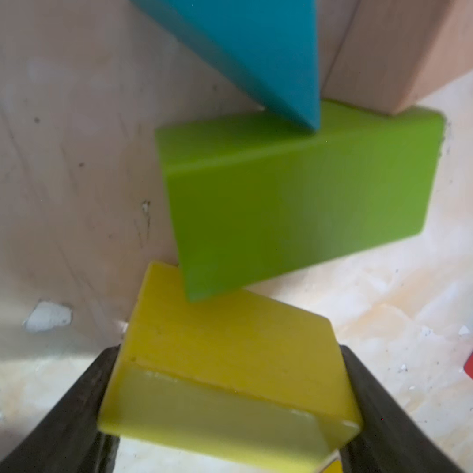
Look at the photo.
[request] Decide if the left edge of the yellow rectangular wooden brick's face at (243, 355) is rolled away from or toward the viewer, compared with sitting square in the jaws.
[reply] toward
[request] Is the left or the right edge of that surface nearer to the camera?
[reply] left
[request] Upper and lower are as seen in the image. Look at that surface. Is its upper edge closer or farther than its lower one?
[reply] farther
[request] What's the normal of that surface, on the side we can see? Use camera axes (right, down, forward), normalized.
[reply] (0.38, -0.73, -0.57)
